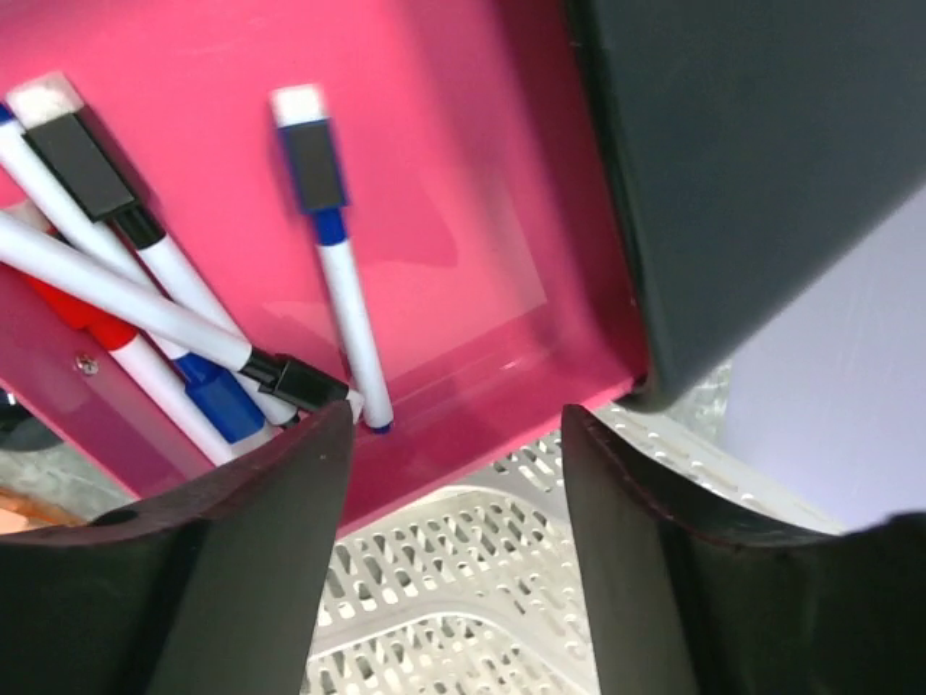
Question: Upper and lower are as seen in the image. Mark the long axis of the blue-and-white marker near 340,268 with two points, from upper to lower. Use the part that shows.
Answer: 293,86 and 383,432

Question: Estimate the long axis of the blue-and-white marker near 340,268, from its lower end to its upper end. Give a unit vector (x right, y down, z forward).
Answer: x=-0.11, y=-0.81, z=-0.58

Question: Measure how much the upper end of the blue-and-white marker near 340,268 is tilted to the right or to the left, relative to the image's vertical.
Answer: 15° left

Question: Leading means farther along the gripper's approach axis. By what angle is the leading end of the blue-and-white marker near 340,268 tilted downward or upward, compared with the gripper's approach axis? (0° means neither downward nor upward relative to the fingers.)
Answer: 75° up

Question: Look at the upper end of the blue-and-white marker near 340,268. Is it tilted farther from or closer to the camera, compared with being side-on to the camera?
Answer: Closer

